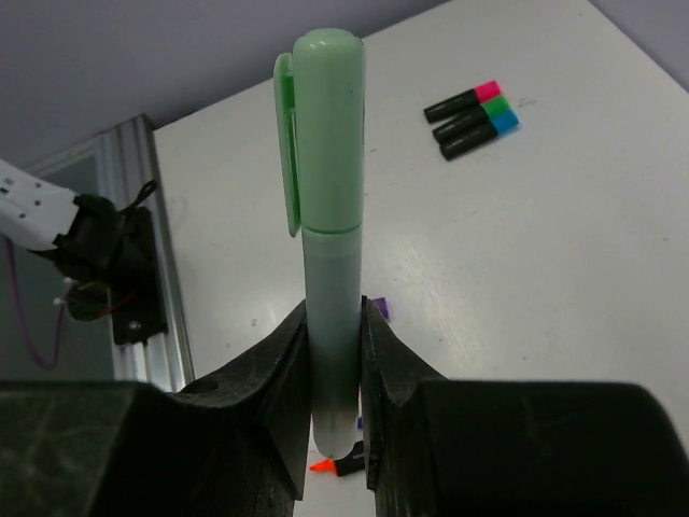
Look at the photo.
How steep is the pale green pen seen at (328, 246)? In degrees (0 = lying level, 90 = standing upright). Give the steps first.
Ends: lower (344, 456); upper (312, 29)
Axis, upper to lower (right, down, forward): [0.05, 0.87, 0.48]
Up: [-0.21, -0.41, -0.89]
Result: 53 degrees
